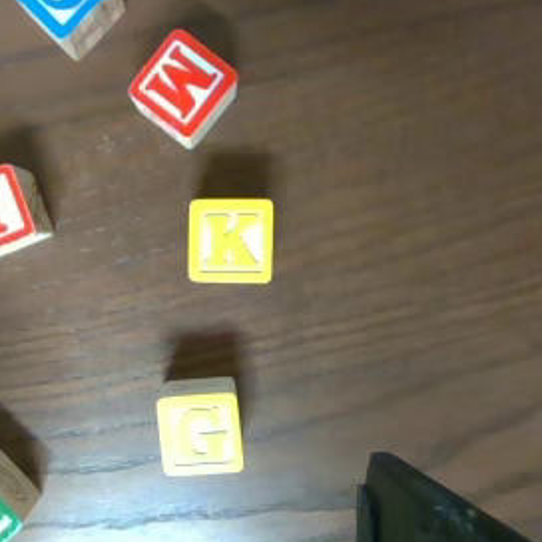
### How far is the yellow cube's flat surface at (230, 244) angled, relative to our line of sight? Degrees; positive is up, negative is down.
-1

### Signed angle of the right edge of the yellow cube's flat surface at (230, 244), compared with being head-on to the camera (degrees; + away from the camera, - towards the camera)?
0

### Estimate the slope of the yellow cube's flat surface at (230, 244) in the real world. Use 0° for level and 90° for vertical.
1 degree

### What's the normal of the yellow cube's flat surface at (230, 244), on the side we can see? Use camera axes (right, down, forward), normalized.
x=0.07, y=0.05, z=-1.00

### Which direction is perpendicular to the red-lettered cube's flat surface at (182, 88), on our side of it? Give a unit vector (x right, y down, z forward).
x=0.08, y=0.02, z=-1.00

